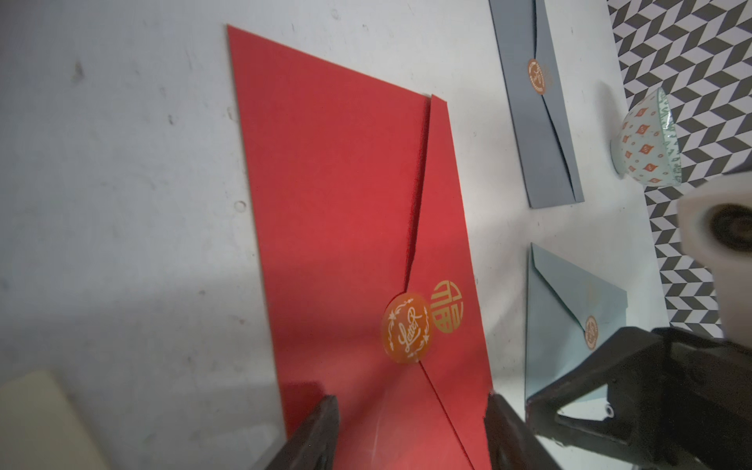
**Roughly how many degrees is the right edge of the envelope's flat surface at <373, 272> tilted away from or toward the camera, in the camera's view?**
Away by 31 degrees.

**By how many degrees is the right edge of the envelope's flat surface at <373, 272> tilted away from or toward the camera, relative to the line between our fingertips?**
Away by 36 degrees.

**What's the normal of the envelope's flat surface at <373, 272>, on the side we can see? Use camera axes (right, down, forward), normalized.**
(0.52, -0.17, -0.84)

